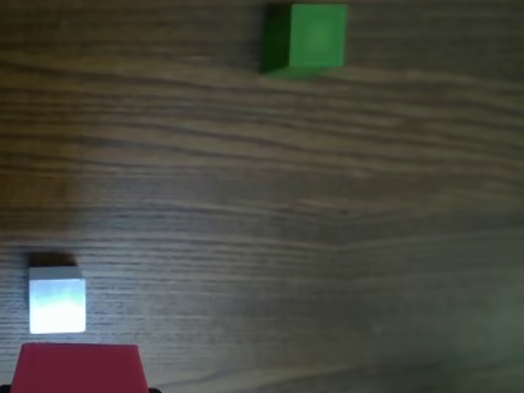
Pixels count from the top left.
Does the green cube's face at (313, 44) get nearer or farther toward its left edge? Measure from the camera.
nearer
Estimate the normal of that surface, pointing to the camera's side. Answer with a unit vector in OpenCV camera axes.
[0.48, 0.07, -0.87]
